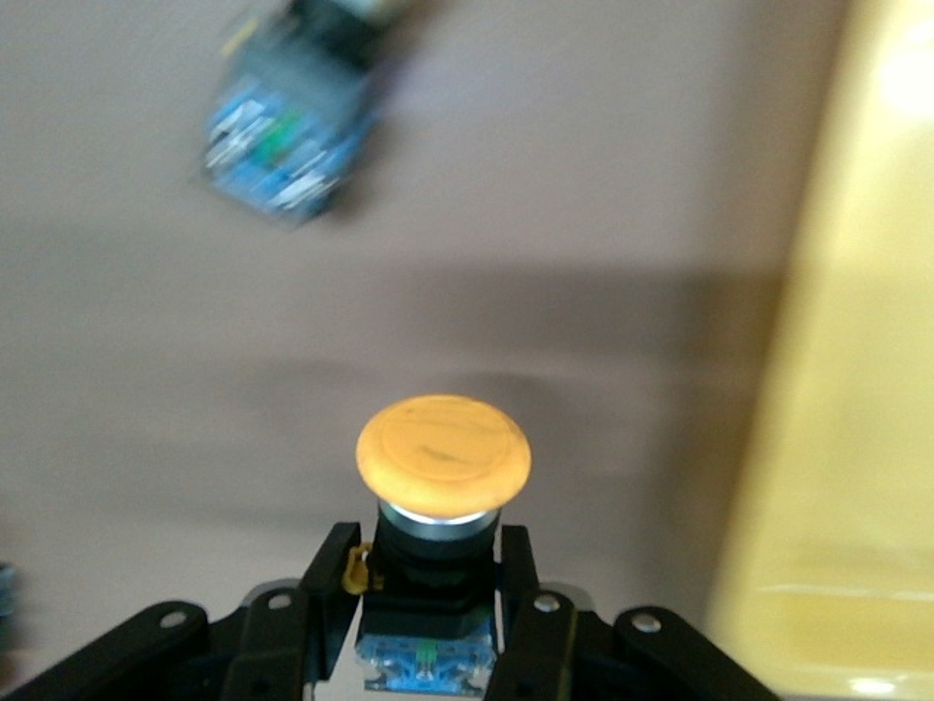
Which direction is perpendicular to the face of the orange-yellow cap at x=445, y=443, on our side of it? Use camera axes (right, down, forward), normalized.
(0.05, -0.82, -0.56)

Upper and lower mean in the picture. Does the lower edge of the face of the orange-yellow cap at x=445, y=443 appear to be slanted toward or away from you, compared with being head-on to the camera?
toward

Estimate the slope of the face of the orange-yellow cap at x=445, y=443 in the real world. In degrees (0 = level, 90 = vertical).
73 deg

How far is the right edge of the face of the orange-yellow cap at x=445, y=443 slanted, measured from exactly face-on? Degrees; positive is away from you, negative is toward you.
2

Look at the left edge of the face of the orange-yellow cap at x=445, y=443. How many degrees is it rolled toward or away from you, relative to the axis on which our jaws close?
toward by 3 deg

